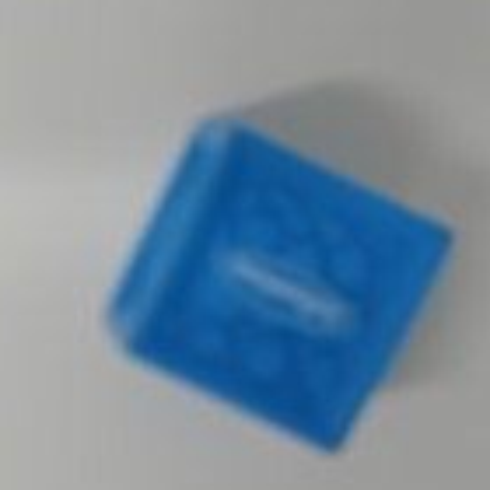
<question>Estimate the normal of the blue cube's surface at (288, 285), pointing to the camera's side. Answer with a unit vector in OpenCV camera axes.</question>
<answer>(0.15, 0.07, -0.99)</answer>
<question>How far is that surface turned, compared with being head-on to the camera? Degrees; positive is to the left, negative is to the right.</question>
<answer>-10</answer>
